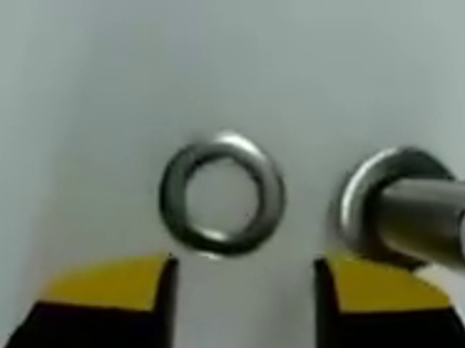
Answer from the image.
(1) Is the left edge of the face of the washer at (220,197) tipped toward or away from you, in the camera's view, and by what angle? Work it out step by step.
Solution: Normal (right, down, forward): x=0.04, y=0.02, z=-1.00
Result: toward by 1 degree
